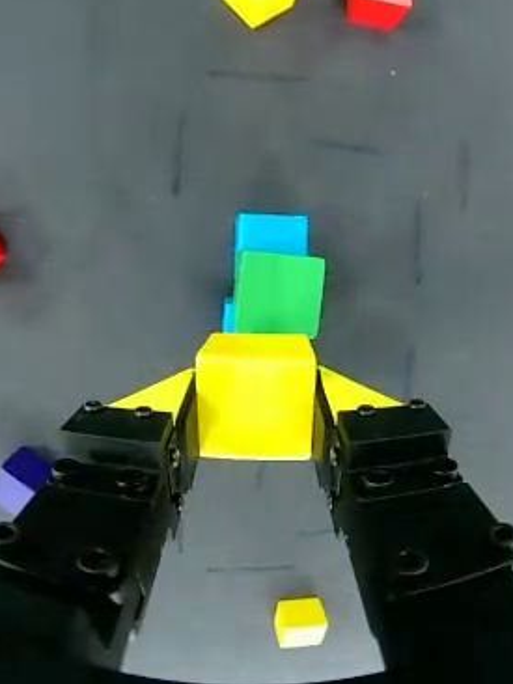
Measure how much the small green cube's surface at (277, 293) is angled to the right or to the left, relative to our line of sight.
7 deg right
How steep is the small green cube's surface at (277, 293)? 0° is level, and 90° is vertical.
2 deg
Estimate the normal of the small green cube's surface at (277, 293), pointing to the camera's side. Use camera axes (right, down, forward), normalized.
(0.06, 0.26, -0.96)
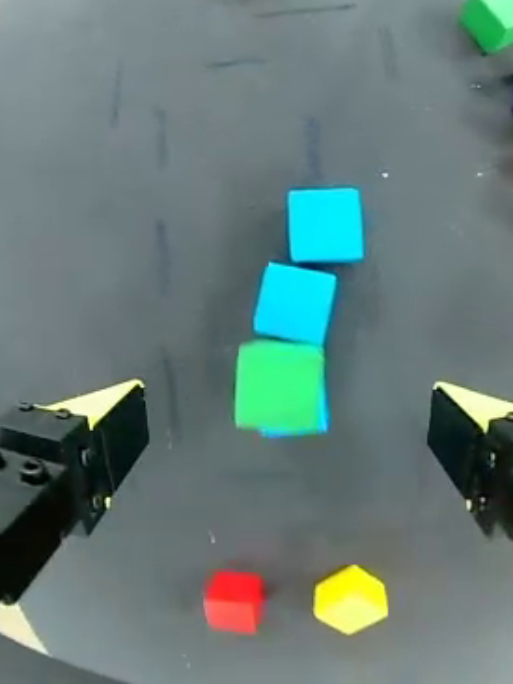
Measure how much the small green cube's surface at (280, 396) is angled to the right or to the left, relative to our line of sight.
6 deg left
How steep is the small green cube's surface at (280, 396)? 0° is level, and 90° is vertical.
3 deg
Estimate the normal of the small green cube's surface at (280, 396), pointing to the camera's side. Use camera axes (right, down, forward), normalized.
(-0.17, 0.10, -0.98)
